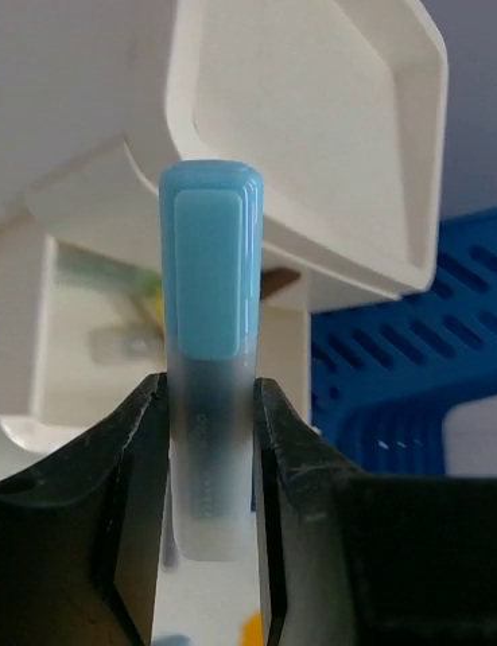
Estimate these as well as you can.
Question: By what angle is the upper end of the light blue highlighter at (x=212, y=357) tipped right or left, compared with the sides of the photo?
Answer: left by 1 degree

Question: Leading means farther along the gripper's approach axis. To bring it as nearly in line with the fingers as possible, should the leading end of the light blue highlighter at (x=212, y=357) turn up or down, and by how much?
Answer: turn it down by 64 degrees

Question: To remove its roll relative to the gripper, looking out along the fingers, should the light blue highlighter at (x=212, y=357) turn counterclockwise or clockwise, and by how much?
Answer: 0 degrees

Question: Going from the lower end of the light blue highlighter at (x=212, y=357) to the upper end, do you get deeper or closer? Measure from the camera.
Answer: closer

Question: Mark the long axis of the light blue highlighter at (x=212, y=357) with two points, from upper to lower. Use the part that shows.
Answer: (x=210, y=160) and (x=215, y=560)

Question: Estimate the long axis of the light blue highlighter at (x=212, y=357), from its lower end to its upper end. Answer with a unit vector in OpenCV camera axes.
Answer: (0.02, -0.91, -0.40)

